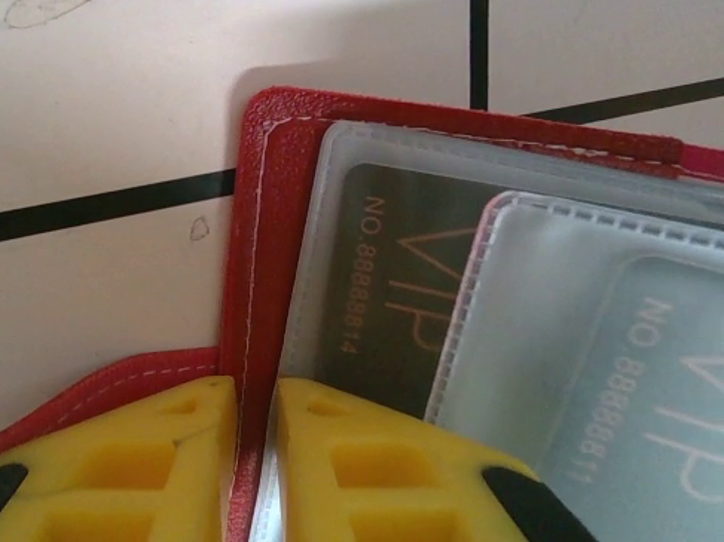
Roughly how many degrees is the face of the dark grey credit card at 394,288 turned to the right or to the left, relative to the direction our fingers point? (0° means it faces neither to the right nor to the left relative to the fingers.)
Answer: 25° left
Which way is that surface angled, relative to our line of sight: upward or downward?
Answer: down
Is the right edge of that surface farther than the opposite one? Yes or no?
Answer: no
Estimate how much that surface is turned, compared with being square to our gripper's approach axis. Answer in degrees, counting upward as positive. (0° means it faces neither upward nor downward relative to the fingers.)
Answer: 16
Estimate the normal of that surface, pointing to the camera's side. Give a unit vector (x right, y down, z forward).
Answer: x=-0.23, y=0.30, z=-0.93
